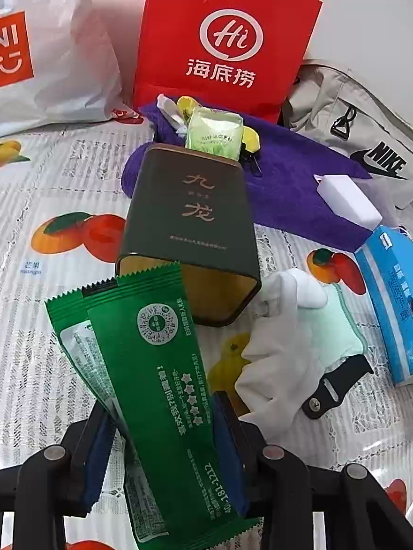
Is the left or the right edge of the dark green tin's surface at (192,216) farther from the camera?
Right.
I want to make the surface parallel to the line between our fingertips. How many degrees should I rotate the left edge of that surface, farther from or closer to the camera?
Turn it 8 degrees farther from the camera.
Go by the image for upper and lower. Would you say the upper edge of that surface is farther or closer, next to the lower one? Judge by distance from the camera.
Farther.
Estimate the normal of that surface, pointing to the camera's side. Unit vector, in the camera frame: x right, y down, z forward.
x=0.28, y=-0.57, z=-0.77
